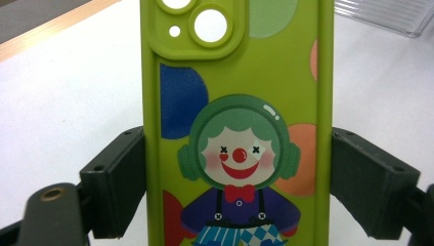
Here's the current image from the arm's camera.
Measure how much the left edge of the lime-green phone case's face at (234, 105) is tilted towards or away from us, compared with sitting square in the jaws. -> 0 degrees.
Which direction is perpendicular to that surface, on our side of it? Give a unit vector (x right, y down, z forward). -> (-0.01, 0.10, -0.99)
